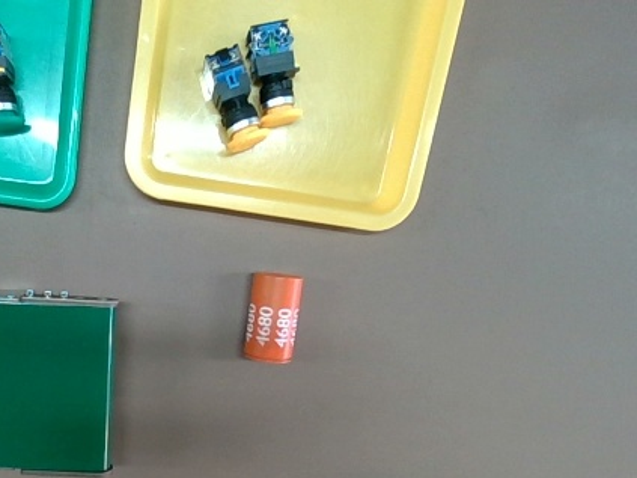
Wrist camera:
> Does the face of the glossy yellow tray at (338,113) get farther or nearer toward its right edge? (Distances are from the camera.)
farther
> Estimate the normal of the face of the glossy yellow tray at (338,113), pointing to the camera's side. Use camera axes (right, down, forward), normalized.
[0.28, 0.05, -0.96]
